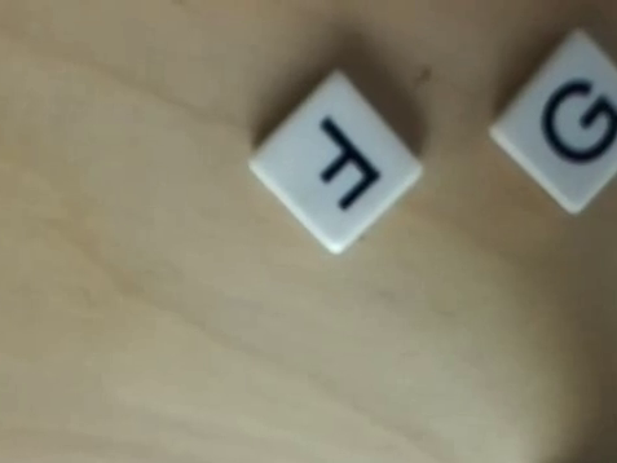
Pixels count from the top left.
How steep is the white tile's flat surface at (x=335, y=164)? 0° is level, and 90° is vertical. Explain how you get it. Normal (right, down, forward): (-0.03, 0.19, -0.98)
Up: (-0.04, 0.20, -0.98)
Result: 1 degree
